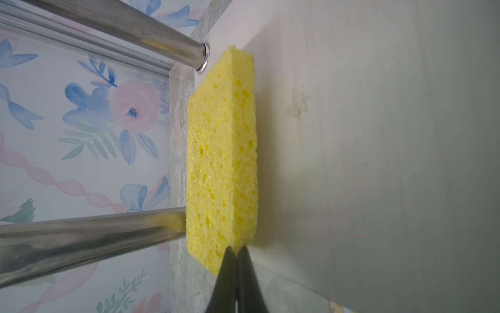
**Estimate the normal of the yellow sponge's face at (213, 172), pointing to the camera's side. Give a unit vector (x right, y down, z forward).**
x=-0.78, y=-0.03, z=-0.62

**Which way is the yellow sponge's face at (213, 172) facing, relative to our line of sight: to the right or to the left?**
Left

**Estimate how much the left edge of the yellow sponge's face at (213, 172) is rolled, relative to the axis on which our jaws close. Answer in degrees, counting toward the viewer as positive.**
-56

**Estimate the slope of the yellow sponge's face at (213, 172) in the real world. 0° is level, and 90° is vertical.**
5 degrees

